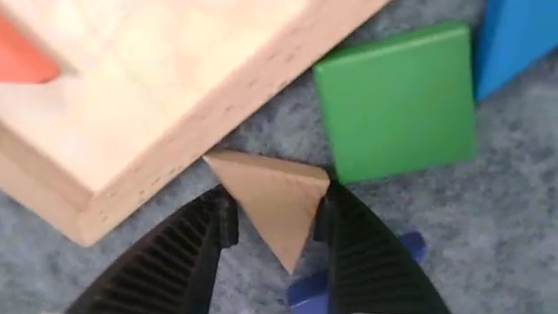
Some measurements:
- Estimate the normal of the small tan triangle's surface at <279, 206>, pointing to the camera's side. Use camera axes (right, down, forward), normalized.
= x=0.06, y=0.52, z=-0.85
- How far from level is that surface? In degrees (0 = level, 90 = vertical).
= 1°.
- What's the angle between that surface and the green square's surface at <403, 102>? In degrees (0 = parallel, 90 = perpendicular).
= 1°.
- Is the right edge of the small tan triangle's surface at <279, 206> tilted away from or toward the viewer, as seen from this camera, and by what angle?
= Away from the viewer by 4°.
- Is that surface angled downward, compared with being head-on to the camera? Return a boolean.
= True
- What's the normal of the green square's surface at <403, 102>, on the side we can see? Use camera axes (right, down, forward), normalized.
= x=0.04, y=0.51, z=-0.86
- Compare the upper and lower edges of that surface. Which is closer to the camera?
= The upper edge.
